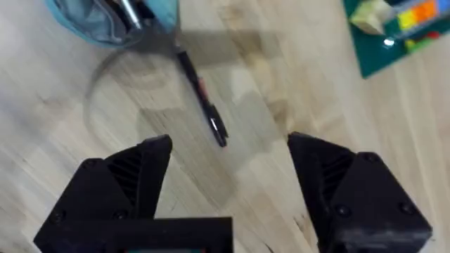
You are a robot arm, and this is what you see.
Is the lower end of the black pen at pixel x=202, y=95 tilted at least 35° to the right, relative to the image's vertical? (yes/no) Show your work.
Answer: Ends: lower x=226, y=145; upper x=175, y=41
Result: no
